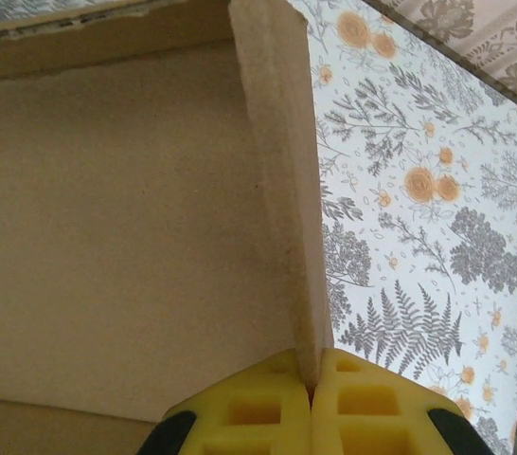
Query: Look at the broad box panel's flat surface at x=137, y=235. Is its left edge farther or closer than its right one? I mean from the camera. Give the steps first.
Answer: Normal (right, down, forward): x=-0.35, y=0.19, z=-0.92
Result: farther
